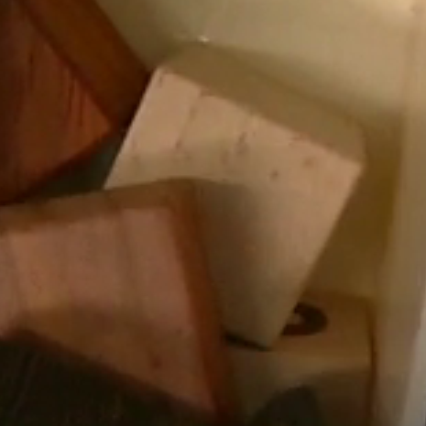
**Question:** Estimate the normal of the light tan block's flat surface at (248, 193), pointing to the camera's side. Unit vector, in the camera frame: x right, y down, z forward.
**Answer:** x=-0.11, y=0.10, z=-0.99

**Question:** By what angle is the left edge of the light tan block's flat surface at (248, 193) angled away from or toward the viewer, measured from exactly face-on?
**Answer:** Away from the viewer by 4°.

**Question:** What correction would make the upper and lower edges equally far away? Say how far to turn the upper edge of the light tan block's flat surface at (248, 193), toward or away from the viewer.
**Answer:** Turn it away from the viewer by 5°.

